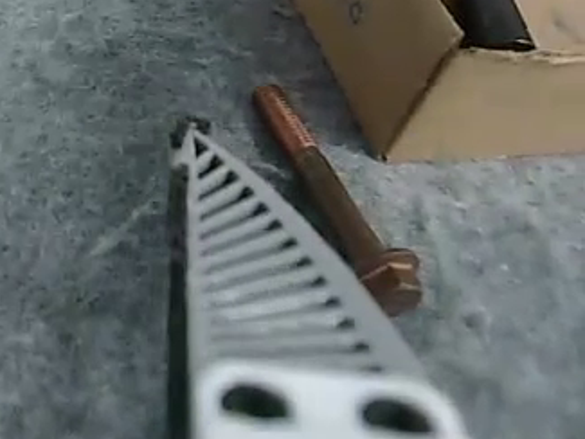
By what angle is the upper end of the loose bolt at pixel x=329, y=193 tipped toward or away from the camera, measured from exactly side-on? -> 34° away
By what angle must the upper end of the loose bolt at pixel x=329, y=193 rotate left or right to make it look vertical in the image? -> turn it 33° right
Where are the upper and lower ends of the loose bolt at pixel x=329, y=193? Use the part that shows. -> x=259, y=86 and x=407, y=311
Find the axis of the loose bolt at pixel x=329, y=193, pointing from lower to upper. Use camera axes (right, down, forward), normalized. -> (-0.40, -0.74, 0.54)
